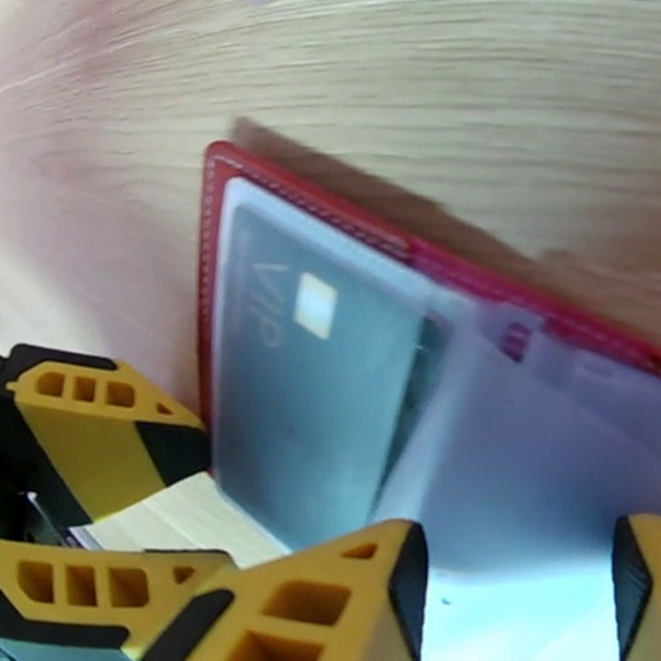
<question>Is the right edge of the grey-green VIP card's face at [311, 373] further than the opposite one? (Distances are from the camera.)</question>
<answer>No.</answer>
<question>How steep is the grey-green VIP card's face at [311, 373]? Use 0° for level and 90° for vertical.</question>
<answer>1°.</answer>
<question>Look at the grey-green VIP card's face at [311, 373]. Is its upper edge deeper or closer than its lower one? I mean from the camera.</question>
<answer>Closer.</answer>
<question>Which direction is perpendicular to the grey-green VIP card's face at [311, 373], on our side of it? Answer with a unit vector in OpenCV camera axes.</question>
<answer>[-0.65, 0.32, -0.69]</answer>
